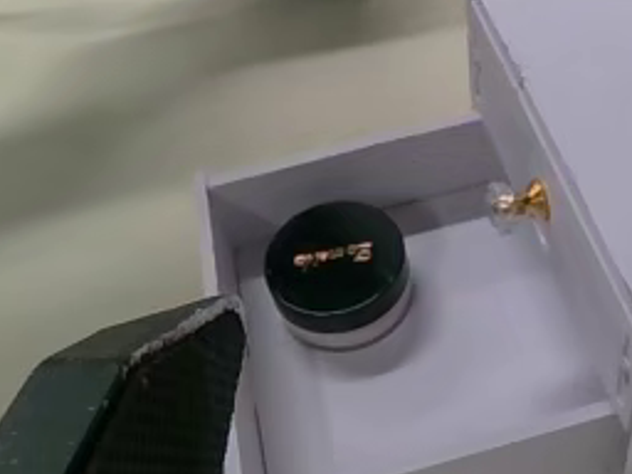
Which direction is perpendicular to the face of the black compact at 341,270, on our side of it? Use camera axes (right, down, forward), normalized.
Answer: [-0.20, -0.52, -0.83]
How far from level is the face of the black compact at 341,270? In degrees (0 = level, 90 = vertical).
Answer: 6 degrees
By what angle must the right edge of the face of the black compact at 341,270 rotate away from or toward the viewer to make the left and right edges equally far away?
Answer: Turn it 12 degrees away from the viewer
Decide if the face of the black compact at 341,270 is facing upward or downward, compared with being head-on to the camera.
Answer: Up
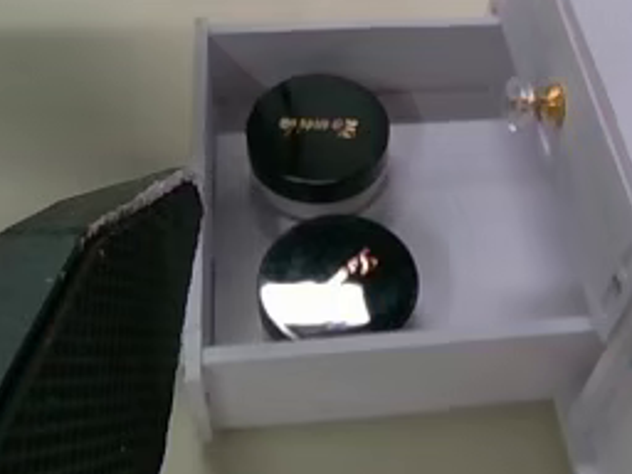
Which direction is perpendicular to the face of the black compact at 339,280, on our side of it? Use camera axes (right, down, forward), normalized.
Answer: [-0.07, -0.50, -0.86]
